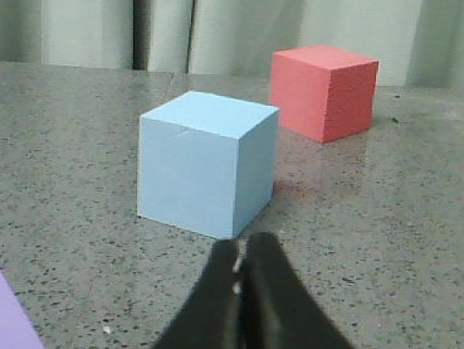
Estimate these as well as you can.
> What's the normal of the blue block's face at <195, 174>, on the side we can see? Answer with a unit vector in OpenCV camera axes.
[-0.41, 0.34, -0.85]
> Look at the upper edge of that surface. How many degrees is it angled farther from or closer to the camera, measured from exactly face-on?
Closer to the camera by 23 degrees.
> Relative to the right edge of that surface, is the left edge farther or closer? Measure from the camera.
Farther.
